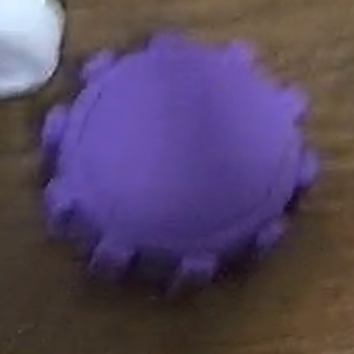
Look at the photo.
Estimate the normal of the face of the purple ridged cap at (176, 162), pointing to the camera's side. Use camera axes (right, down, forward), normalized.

[0.13, -0.36, -0.92]

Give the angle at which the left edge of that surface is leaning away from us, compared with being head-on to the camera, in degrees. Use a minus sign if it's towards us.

-8

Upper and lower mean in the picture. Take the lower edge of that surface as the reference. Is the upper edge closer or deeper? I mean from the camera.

Deeper.

